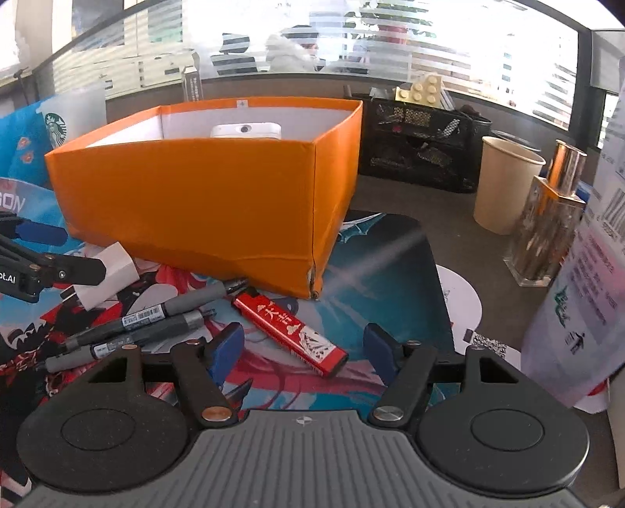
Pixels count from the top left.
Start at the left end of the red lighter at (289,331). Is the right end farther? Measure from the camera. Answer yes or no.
No
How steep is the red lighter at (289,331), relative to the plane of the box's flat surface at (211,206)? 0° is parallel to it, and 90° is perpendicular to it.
26 deg
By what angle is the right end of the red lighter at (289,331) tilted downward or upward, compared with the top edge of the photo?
Downward by 36 deg
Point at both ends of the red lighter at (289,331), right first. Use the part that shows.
(340,368) and (239,293)
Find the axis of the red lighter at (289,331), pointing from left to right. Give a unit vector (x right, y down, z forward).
x=0.76, y=0.40, z=-0.52
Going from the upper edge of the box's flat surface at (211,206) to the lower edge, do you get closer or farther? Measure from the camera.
Farther
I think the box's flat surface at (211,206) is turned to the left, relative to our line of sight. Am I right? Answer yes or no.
Yes
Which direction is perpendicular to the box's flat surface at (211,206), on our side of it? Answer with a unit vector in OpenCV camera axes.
x=-0.26, y=0.55, z=-0.79
